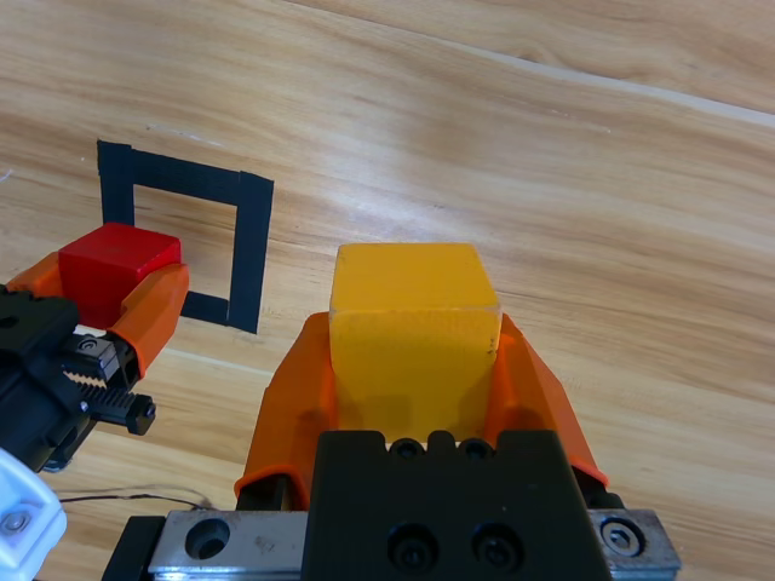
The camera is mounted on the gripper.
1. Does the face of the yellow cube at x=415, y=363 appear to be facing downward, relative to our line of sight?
Yes.
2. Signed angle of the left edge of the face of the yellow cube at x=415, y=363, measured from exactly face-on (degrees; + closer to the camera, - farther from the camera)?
4
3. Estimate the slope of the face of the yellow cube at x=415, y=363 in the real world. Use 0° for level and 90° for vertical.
6 degrees.
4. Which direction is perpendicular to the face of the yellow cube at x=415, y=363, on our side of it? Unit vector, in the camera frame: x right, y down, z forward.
[0.01, 0.43, -0.90]
